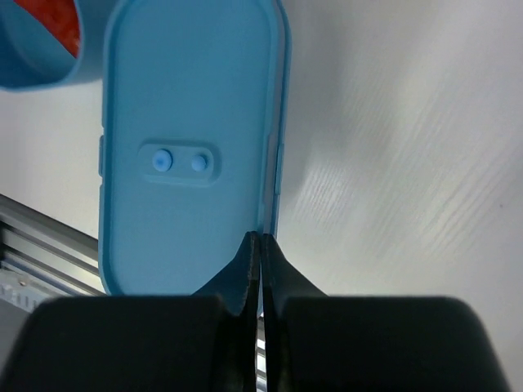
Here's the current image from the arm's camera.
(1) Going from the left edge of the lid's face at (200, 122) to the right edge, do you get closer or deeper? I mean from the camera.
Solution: closer
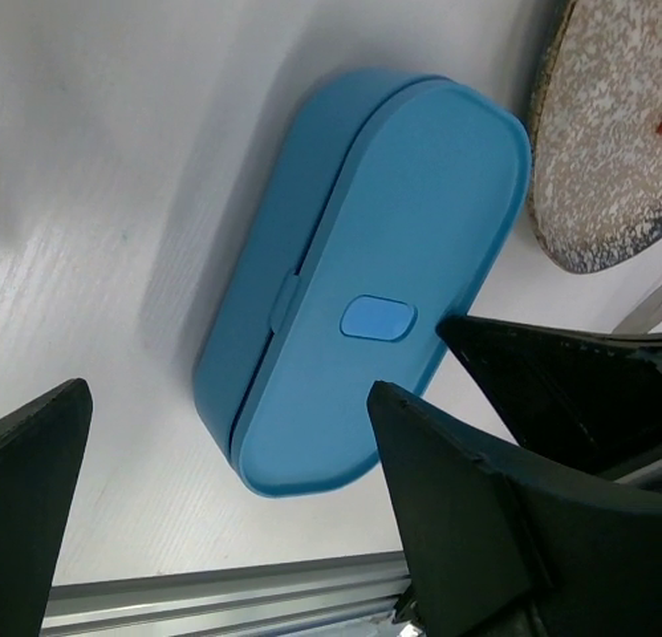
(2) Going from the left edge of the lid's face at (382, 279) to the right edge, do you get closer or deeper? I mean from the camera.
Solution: deeper
